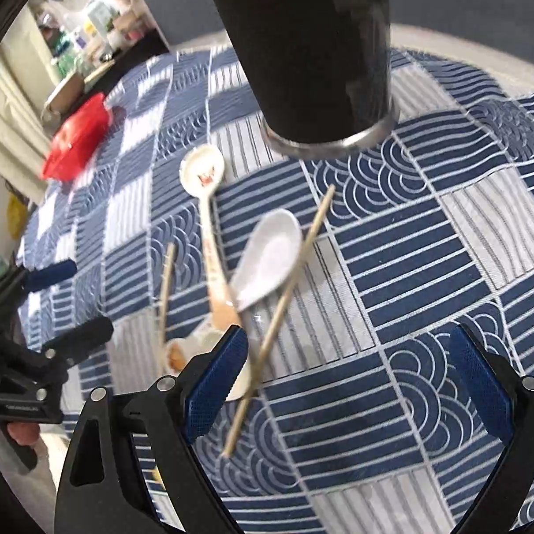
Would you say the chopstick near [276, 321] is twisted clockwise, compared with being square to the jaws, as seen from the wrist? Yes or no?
Yes.

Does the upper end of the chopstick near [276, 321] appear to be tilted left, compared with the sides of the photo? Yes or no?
No.

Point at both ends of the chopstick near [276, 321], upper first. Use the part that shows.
[333, 185] and [227, 458]

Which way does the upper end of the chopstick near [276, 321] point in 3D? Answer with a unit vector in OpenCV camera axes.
[0.40, -0.90, 0.14]

